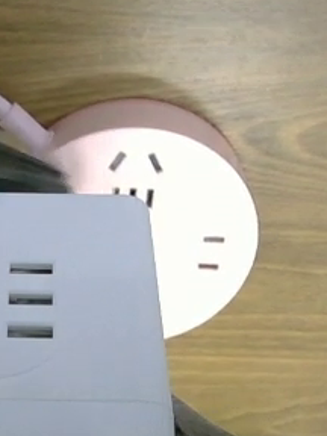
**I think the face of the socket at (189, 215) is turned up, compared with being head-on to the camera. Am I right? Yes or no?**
no

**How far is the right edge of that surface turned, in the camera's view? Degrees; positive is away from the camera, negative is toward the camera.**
8

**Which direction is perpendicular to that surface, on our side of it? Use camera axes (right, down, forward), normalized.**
(0.08, 0.52, -0.85)

